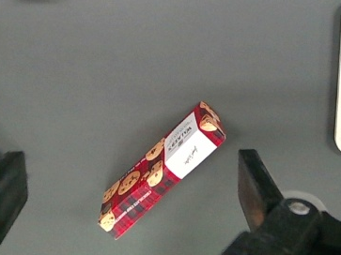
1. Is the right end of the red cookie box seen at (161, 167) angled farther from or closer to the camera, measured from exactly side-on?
closer
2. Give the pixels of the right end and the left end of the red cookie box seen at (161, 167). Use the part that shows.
(217, 114) and (101, 226)
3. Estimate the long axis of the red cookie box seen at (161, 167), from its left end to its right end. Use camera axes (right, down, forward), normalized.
(0.69, -0.66, -0.28)
